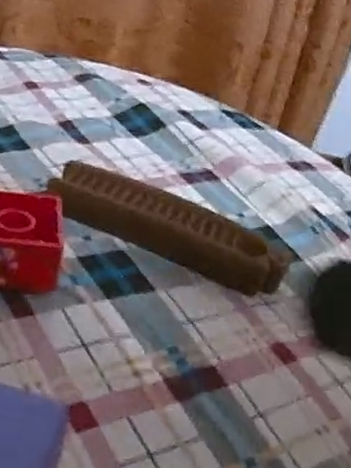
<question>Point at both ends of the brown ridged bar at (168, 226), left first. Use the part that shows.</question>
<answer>(51, 178) and (281, 281)</answer>
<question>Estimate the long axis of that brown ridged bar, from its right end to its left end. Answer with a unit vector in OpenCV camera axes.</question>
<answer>(-0.91, -0.40, 0.11)</answer>
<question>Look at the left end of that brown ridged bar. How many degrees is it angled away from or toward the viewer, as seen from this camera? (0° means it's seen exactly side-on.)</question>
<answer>away by 8 degrees</answer>
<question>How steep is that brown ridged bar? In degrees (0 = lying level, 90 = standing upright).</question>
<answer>1 degree</answer>
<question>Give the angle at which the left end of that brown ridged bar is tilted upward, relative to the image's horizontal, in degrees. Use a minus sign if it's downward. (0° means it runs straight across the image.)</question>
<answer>24</answer>
